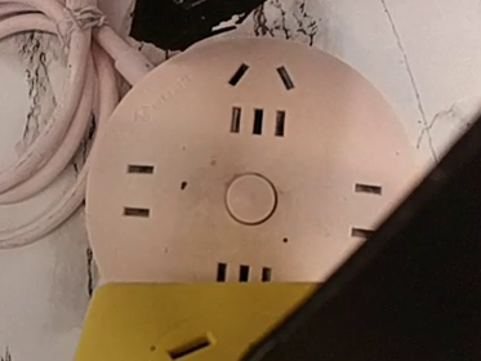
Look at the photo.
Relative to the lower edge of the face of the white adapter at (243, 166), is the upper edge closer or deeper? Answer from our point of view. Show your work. Normal (right, down, forward): (-0.07, -0.13, -0.99)
Result: deeper
